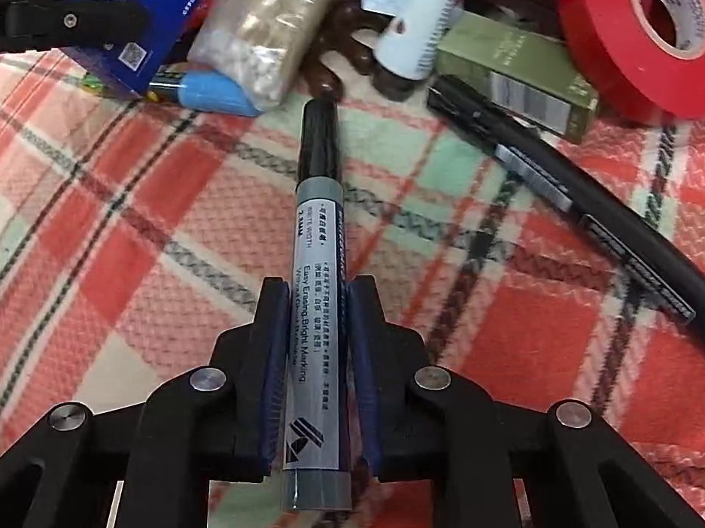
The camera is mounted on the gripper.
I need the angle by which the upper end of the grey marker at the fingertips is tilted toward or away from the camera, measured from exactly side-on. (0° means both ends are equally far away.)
away by 34 degrees
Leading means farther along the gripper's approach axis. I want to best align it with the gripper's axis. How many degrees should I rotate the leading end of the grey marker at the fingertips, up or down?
turn it down by 31 degrees
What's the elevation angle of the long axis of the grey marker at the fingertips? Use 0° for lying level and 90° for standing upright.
7 degrees
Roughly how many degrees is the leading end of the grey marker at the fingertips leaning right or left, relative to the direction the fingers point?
0 degrees
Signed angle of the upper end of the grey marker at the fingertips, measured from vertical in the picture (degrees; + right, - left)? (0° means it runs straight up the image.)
0
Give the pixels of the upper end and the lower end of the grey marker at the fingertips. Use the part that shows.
<319, 98> and <320, 510>
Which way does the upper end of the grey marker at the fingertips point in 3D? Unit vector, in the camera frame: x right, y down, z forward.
[-0.04, -0.84, 0.54]
